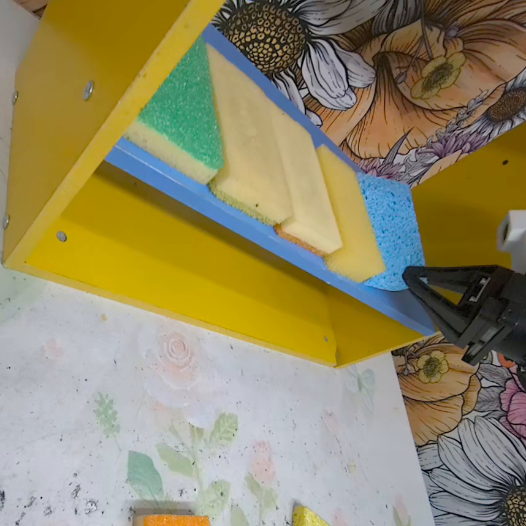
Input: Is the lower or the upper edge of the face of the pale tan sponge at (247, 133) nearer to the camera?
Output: The lower edge
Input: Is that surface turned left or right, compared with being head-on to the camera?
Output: Right
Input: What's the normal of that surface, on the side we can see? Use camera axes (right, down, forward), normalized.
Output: x=0.76, y=-0.44, z=-0.48
